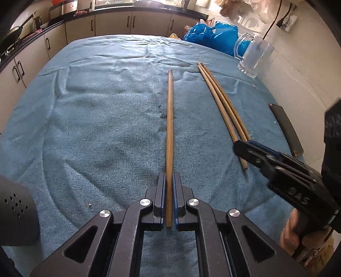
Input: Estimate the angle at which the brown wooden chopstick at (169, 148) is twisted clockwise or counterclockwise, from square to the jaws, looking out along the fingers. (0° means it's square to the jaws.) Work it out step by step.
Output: Ends: upper (170, 69); lower (168, 227)
Axis, lower to upper (right, down, forward): x=0.01, y=-0.86, z=0.51
Fingers: x=-0.02, y=-0.24, z=0.97
Result: 1 degree clockwise
